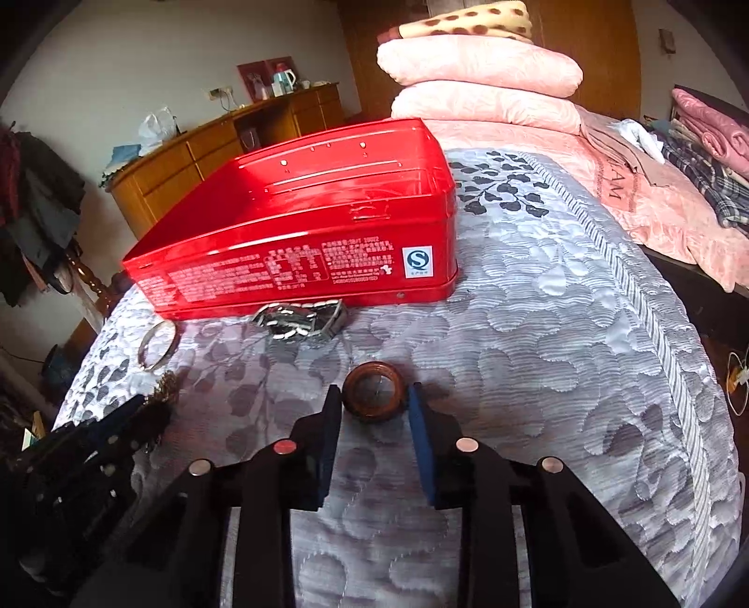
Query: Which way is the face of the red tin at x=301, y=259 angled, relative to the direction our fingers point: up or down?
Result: Down
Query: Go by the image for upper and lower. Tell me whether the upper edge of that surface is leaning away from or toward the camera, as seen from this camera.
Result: Toward
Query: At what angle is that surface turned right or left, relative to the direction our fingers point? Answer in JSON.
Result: {"direction": "left", "degrees": 4}
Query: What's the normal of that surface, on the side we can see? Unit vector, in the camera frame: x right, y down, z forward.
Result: (-0.07, 0.71, -0.70)
